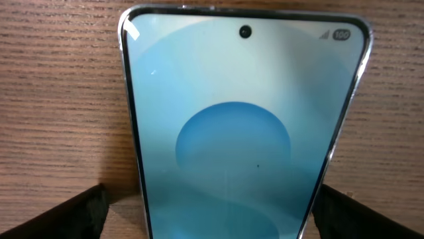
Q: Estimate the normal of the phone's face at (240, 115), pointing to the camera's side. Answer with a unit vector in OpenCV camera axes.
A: (0.01, 0.42, -0.91)
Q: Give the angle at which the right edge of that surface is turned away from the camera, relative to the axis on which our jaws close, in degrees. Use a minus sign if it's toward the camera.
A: 1
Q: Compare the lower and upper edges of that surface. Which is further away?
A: The lower edge
